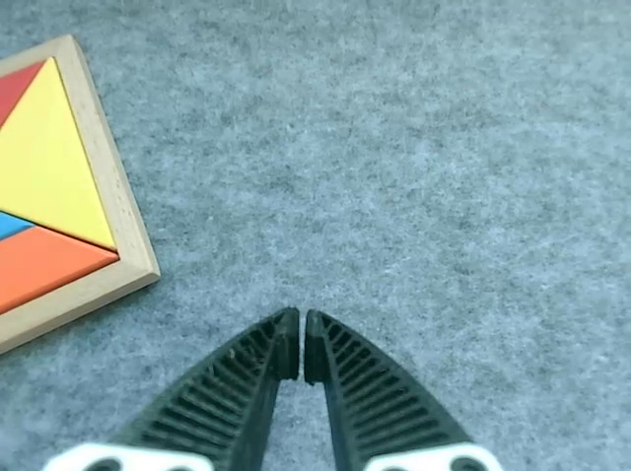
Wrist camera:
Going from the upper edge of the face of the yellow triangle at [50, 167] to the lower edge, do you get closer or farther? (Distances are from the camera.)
closer
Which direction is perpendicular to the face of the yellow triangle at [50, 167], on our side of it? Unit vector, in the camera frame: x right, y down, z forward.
[-0.06, -0.35, -0.94]
